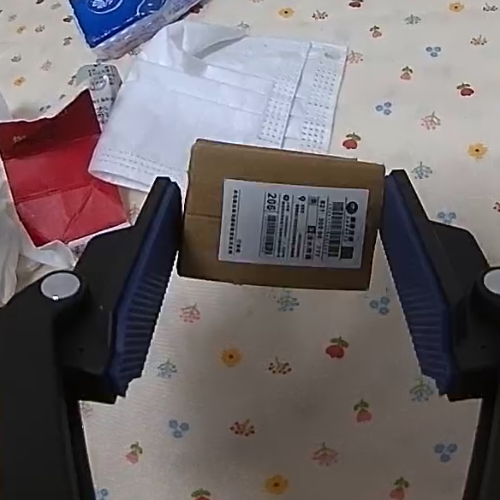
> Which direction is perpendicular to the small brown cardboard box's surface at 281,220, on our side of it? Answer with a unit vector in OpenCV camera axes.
(0.09, 0.12, -0.99)
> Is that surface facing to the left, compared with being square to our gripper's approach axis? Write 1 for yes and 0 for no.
0
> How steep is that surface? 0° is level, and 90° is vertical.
35°
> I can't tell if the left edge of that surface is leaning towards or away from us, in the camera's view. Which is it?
towards
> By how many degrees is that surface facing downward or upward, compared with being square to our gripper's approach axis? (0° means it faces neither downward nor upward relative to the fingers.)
30° up
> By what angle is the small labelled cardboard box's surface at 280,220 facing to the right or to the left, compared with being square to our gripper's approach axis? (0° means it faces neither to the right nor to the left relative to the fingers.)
9° right
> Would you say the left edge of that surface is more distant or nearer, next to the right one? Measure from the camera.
nearer
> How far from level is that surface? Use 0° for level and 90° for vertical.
35°
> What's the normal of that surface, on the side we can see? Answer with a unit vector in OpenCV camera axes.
(0.09, 0.12, -0.99)
